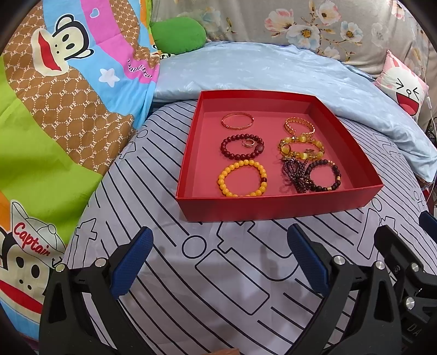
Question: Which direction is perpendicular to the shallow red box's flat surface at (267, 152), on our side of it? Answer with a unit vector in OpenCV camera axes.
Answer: [-0.06, -0.64, -0.77]

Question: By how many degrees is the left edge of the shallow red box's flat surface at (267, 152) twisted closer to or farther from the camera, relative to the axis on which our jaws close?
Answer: 4° farther from the camera.

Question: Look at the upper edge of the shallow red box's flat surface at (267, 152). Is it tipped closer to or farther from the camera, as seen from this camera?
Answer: Farther from the camera.

